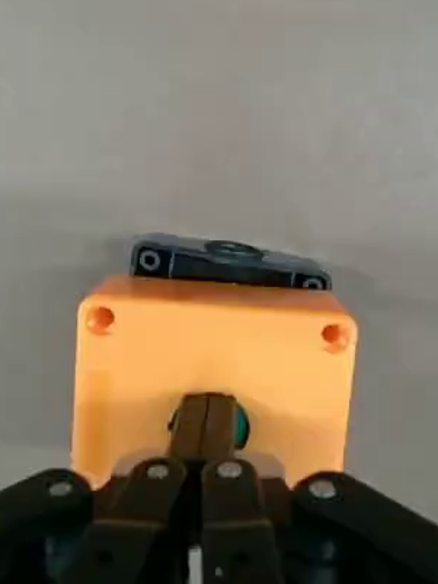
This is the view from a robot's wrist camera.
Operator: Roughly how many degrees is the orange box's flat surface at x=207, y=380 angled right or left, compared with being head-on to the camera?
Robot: 1° left.
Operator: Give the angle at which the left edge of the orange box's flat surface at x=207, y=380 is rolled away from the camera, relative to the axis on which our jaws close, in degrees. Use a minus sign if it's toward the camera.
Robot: -4
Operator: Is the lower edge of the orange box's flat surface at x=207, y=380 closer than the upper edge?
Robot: No.
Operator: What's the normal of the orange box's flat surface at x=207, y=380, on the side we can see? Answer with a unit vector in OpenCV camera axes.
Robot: x=0.01, y=0.17, z=-0.99
